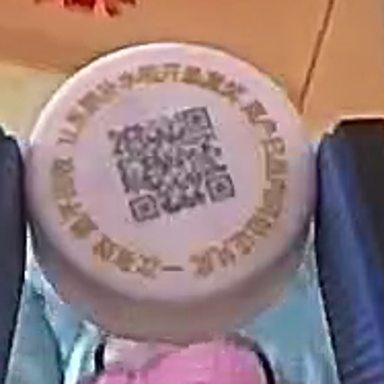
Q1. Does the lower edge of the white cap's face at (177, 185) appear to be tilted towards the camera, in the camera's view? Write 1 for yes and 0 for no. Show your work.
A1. Normal (right, down, forward): [-0.04, -0.32, -0.95]
Result: 1

